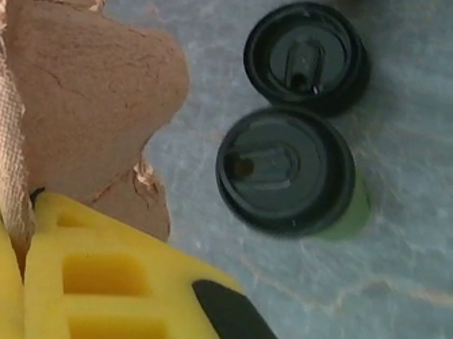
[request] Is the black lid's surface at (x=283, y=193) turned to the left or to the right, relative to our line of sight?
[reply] To the left.
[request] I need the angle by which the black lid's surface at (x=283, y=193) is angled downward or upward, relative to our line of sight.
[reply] Upward by 12 degrees.
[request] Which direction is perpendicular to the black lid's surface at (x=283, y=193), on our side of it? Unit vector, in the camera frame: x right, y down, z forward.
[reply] [-0.41, -0.23, -0.88]
